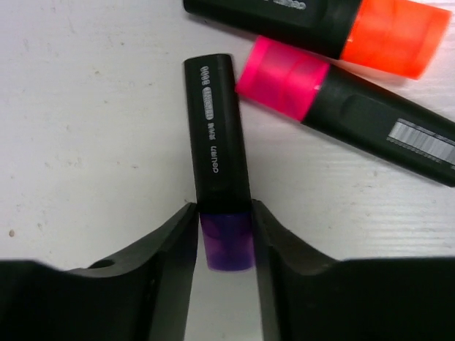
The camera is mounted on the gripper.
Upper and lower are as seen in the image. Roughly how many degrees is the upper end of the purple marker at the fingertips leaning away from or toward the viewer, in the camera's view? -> Toward the viewer by 6 deg
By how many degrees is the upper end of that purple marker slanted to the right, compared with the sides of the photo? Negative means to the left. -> -7
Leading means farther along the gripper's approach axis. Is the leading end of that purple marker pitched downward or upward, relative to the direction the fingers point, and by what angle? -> Upward by 47 deg
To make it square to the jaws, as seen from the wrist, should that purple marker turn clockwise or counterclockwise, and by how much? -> Turn it clockwise by 8 deg
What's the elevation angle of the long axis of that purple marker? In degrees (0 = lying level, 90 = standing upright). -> 6 deg
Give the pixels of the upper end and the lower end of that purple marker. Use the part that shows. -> (205, 55) and (232, 271)
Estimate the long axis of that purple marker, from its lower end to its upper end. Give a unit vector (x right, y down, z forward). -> (-0.12, -0.99, -0.12)
